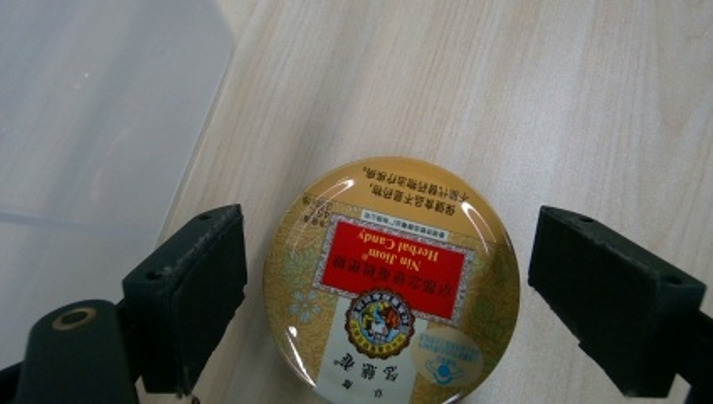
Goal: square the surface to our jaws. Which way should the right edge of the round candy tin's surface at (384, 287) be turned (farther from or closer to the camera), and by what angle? Turn it farther from the camera by 1°.
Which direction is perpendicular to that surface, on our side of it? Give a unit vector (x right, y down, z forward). [-0.02, -0.16, -0.99]
